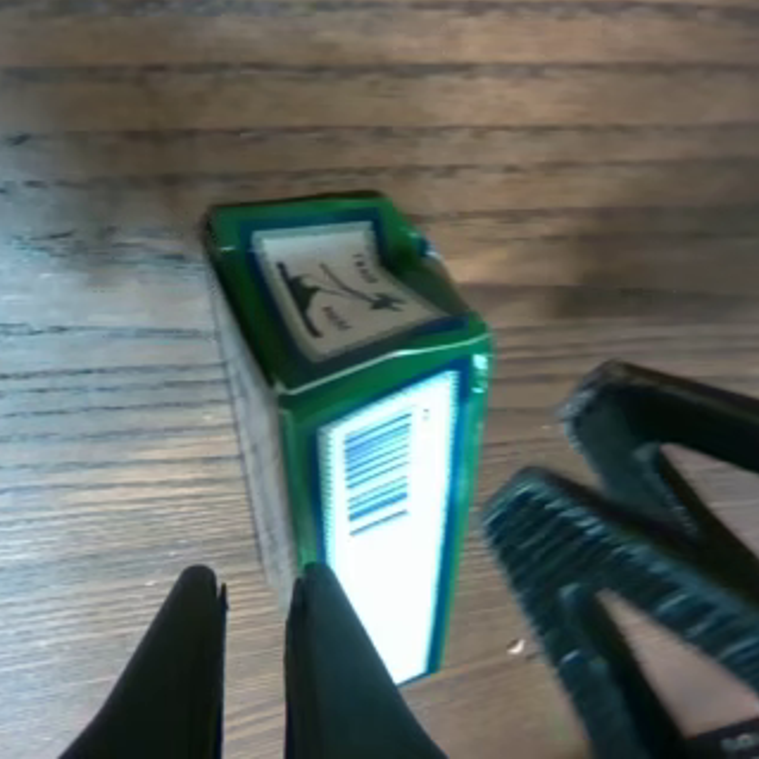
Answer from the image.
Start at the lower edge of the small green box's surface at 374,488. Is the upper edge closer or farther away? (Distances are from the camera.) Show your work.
Normal (right, down, forward): x=0.43, y=0.62, z=-0.66
Result: closer

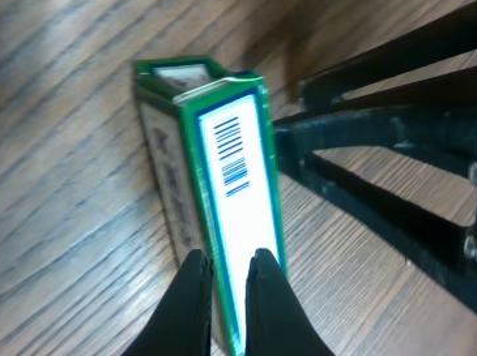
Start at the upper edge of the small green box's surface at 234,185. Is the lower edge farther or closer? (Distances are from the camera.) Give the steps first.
Normal (right, down, forward): x=0.56, y=0.32, z=-0.77
Result: farther

